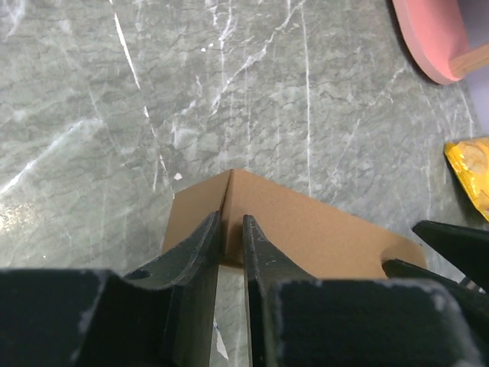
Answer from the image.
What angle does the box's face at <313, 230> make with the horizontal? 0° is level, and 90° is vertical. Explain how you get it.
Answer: Normal (right, down, forward): [0.54, -0.25, -0.81]
Up: [0.50, -0.16, -0.85]
Result: 6 degrees
